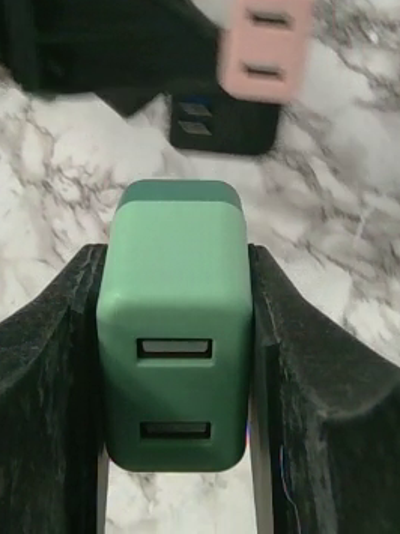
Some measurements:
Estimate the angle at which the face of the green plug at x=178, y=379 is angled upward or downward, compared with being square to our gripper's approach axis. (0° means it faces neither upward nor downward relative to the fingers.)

34 degrees upward

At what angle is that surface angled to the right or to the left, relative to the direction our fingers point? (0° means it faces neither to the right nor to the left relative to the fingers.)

1 degree to the left

